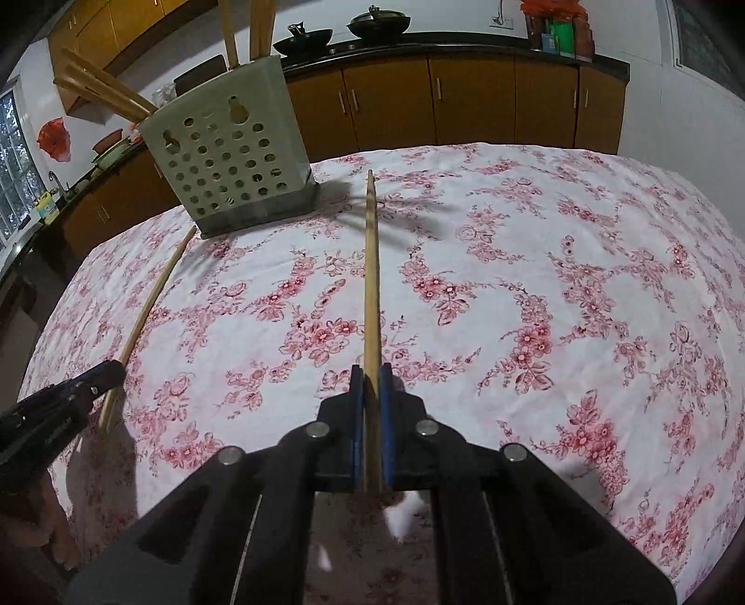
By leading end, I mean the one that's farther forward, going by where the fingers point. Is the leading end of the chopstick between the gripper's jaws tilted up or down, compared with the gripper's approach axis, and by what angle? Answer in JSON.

{"direction": "up", "degrees": 34}

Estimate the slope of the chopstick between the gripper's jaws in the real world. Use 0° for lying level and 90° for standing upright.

2 degrees

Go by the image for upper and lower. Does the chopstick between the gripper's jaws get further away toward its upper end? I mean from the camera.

yep

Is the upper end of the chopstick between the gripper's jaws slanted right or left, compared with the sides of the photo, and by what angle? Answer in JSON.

{"direction": "none", "degrees": 0}

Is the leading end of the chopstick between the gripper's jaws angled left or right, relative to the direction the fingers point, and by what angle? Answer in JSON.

{"direction": "none", "degrees": 0}

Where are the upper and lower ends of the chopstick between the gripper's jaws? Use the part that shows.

(x=371, y=170) and (x=372, y=494)

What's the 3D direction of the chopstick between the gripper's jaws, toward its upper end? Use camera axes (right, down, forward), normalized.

x=0.00, y=-0.75, z=0.67

